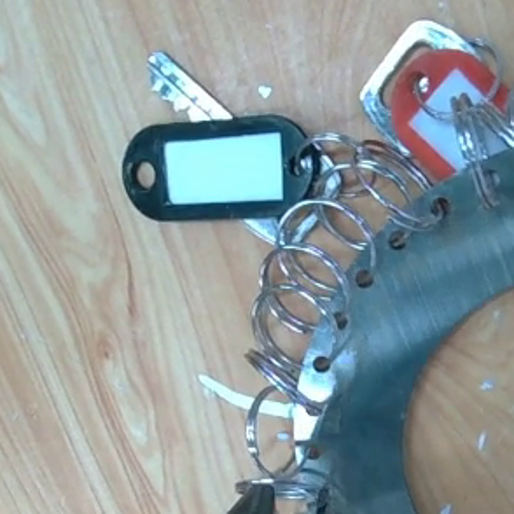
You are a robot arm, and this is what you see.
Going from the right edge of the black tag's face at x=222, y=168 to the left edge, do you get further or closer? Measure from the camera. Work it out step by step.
Normal (right, down, forward): (-0.35, 0.07, -0.93)
Result: Further
